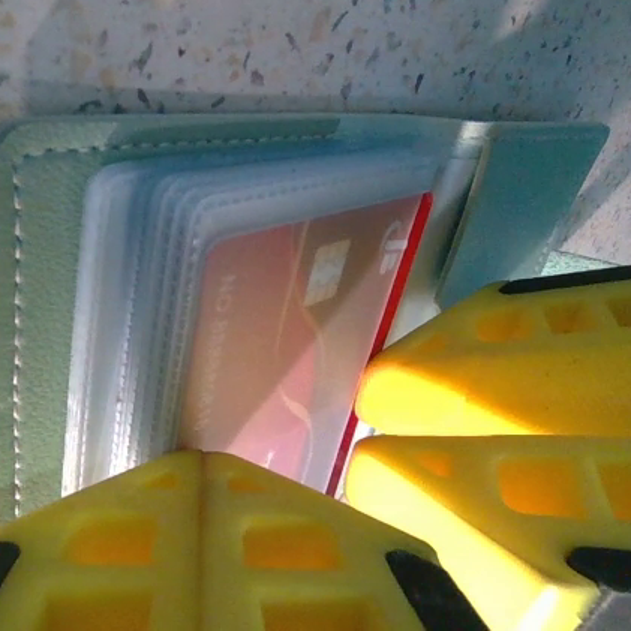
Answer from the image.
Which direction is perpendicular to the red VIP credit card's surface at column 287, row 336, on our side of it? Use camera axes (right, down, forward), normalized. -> (0.74, 0.47, -0.48)
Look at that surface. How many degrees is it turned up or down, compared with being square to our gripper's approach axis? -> 6 deg down.
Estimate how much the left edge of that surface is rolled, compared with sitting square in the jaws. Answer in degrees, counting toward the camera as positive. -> 39
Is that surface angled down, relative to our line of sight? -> Yes.
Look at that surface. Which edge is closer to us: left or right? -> Left.
